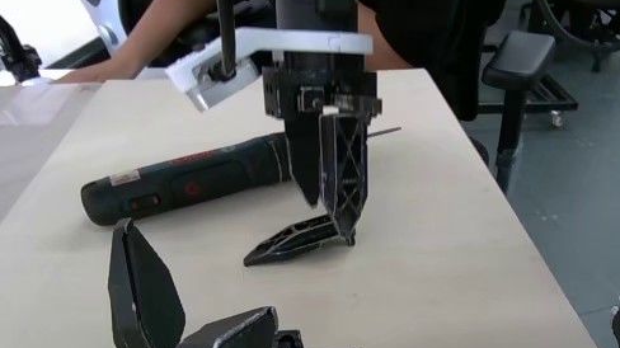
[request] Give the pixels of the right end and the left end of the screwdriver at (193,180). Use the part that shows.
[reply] (290,155) and (84,208)
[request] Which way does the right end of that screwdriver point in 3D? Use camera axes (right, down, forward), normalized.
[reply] [0.91, -0.26, 0.31]
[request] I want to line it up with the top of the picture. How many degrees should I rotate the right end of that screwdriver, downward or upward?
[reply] turn it 14° down
